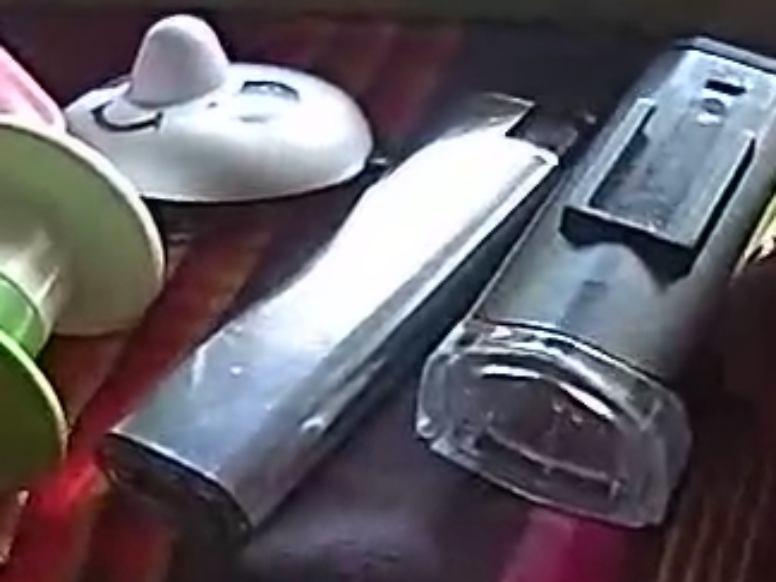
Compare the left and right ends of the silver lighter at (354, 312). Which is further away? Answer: Right.
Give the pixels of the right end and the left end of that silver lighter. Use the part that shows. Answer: (562, 109) and (149, 519)
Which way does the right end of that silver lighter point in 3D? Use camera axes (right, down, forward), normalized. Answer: [0.59, -0.59, 0.56]
